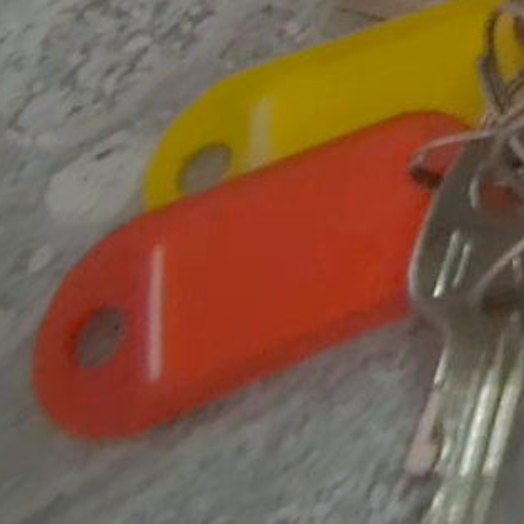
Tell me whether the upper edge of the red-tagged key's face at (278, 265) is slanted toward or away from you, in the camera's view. away
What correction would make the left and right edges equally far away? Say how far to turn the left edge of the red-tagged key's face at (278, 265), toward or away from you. turn it toward me by 18°
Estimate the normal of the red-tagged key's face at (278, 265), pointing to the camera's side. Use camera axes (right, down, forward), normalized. (-0.31, -0.23, -0.92)
